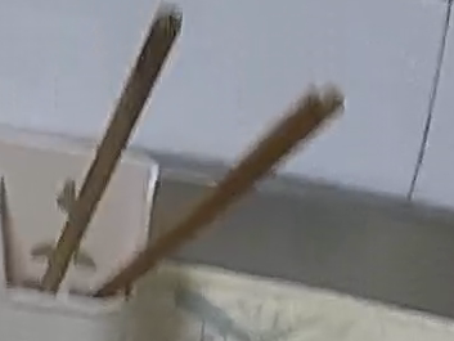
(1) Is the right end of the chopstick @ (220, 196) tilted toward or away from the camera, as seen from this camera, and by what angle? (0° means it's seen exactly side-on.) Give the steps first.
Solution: Ends: right (337, 89); left (99, 301)
Axis, left to right (right, down, forward): [0.59, -0.53, -0.61]
Result: 41 degrees toward
